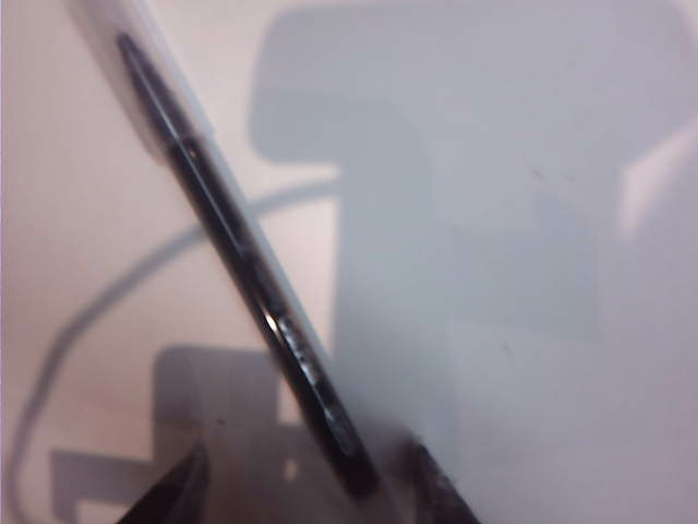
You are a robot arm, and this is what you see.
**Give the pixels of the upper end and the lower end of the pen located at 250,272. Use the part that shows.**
119,34 and 370,493

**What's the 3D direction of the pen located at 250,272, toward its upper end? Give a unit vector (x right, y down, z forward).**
x=-0.47, y=-0.88, z=-0.07

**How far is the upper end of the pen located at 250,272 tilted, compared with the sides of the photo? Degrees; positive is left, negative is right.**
29

